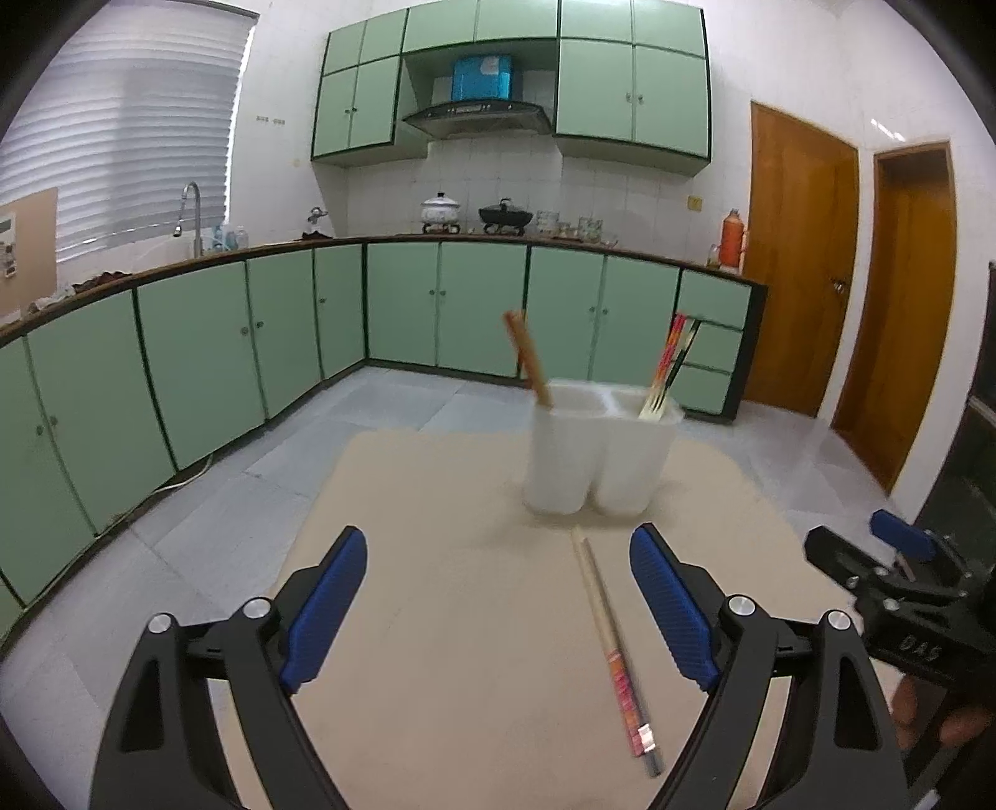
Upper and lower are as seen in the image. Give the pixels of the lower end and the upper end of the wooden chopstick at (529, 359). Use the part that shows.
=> (549, 409) and (509, 310)
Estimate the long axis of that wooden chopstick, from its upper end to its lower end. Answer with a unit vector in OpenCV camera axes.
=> (0.35, 0.69, 0.63)
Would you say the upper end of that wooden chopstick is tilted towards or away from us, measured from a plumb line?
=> Towards us.
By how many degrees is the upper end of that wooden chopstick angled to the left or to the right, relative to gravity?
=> 23 deg to the left.
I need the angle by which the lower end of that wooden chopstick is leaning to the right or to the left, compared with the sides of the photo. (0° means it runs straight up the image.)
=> 22 deg to the right.
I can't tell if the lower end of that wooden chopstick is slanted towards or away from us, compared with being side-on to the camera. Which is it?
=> Away from us.
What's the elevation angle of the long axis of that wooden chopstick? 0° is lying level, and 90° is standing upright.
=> 60 deg.
